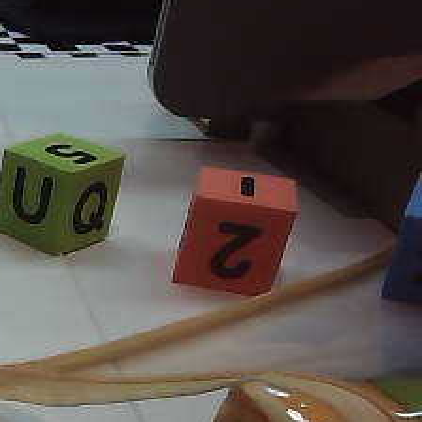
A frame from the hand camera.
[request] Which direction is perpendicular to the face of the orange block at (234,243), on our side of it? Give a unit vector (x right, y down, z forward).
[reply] (-0.01, 0.32, -0.95)
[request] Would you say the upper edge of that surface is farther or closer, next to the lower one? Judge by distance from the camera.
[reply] closer
